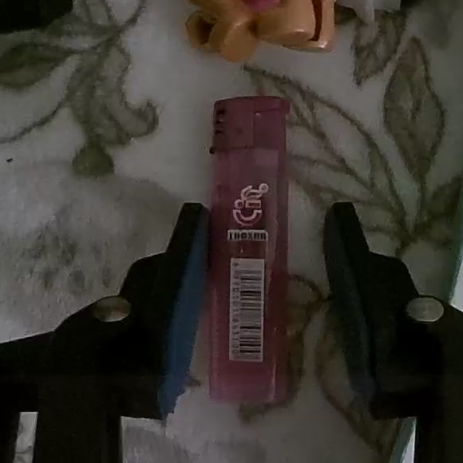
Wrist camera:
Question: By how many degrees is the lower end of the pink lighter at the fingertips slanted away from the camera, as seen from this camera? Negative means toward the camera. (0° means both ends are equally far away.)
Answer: 4

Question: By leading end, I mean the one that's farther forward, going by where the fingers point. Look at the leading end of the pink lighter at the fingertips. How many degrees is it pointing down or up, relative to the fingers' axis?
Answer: up by 60 degrees

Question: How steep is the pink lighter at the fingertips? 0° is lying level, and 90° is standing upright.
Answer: 1 degree

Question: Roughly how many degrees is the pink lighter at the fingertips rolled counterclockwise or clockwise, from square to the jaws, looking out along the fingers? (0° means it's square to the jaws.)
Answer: clockwise by 1 degree

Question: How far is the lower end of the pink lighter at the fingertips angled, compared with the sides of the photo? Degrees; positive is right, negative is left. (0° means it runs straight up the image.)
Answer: -1

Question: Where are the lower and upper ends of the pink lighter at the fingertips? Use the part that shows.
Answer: column 246, row 402 and column 251, row 96

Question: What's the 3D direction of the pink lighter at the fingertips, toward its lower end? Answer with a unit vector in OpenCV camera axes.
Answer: x=-0.02, y=1.00, z=0.02

